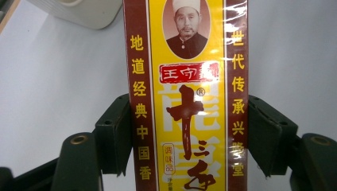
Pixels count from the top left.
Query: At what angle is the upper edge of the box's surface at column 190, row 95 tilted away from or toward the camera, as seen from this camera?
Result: toward the camera by 5°
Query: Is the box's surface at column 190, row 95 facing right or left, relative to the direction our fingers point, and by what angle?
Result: 0°
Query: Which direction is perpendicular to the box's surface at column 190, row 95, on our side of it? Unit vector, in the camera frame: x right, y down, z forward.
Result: (0.00, 0.09, -1.00)
